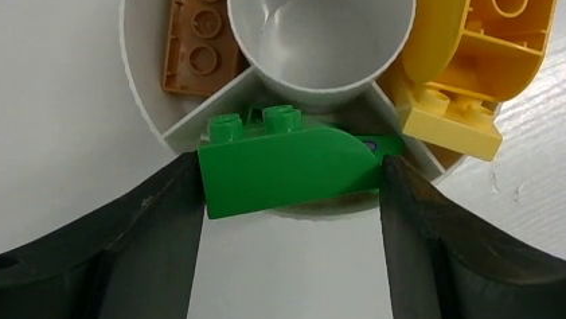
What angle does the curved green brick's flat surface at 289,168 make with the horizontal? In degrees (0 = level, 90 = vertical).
17°.
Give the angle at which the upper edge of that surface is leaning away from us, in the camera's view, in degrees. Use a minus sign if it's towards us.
-7
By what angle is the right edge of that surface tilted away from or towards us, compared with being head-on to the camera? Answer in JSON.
{"direction": "away", "degrees": 14}
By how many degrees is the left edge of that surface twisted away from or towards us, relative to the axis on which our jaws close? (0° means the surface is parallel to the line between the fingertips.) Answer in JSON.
{"direction": "towards", "degrees": 16}
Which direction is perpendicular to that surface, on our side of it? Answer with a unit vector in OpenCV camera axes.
x=0.22, y=0.09, z=-0.97
